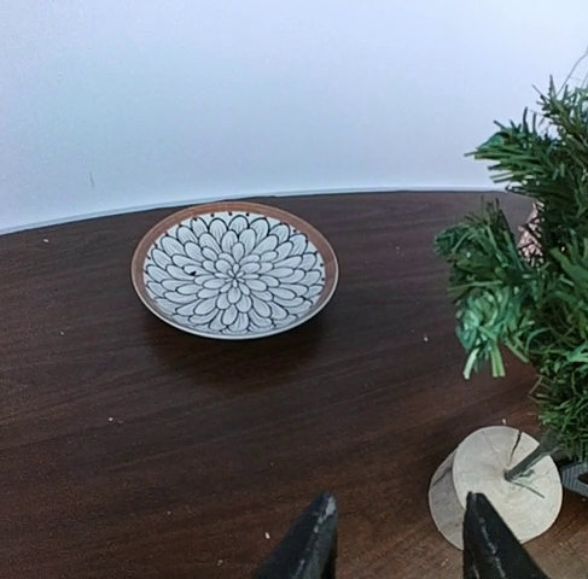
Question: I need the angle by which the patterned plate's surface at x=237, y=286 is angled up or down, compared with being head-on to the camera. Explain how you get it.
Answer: Normal (right, down, forward): [0.11, -0.72, -0.68]
Result: Up by 47 deg.

